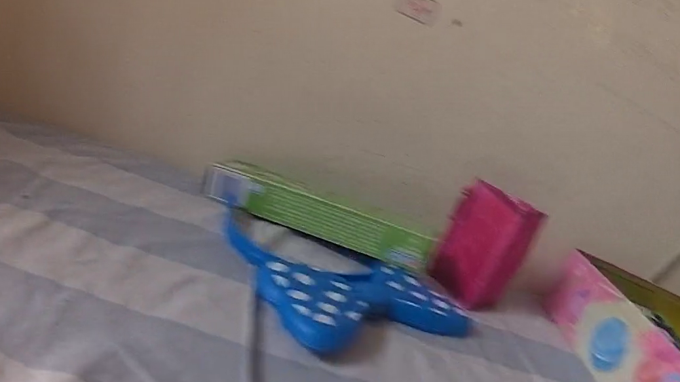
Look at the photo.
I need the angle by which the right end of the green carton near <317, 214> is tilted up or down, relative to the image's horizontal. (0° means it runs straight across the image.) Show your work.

Ends: right <430, 257>; left <205, 173>
Result: 20° down.

